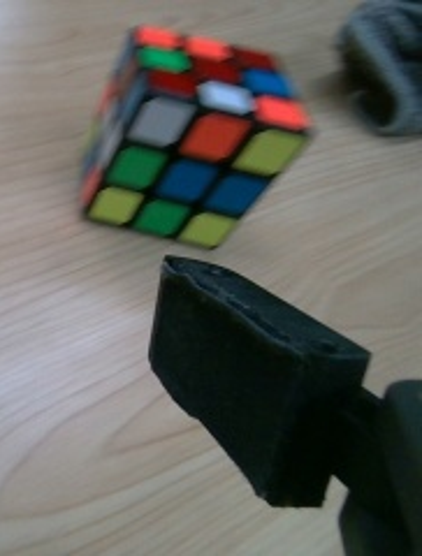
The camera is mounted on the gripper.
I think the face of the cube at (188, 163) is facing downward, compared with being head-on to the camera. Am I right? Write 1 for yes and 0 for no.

1

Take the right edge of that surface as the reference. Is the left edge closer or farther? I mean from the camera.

closer

